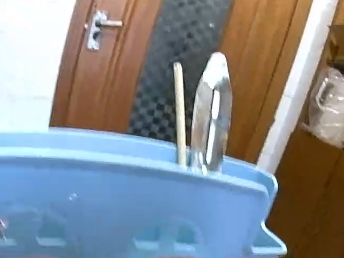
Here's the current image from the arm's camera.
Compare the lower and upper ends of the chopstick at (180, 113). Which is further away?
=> the upper end
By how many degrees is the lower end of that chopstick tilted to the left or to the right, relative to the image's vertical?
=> 3 deg to the right
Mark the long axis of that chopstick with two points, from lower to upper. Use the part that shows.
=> (182, 166) and (177, 61)
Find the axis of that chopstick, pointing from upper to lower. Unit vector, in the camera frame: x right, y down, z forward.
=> x=0.02, y=0.99, z=-0.10
